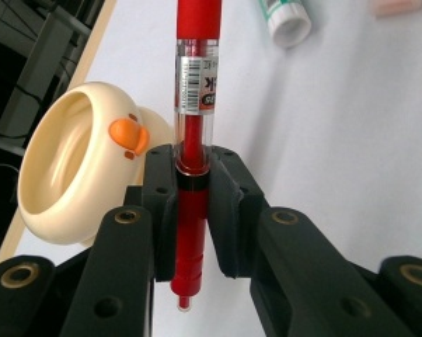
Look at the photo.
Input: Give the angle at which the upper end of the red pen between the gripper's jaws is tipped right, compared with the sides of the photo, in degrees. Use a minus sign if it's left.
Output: 2
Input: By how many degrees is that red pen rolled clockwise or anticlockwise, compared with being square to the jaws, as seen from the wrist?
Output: clockwise by 1 degree
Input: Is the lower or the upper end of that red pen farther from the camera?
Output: the lower end
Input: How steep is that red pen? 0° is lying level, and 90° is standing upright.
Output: 29 degrees
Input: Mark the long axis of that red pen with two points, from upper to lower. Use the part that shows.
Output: column 198, row 0 and column 188, row 310
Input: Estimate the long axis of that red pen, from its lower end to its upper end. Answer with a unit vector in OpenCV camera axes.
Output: x=0.05, y=-0.96, z=-0.26
